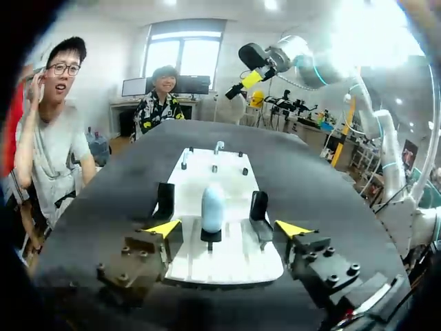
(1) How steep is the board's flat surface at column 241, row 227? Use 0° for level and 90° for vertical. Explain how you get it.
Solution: Normal (right, down, forward): x=0.11, y=-0.87, z=-0.48
Up: x=0.11, y=-0.87, z=-0.48
Result: 0 degrees.
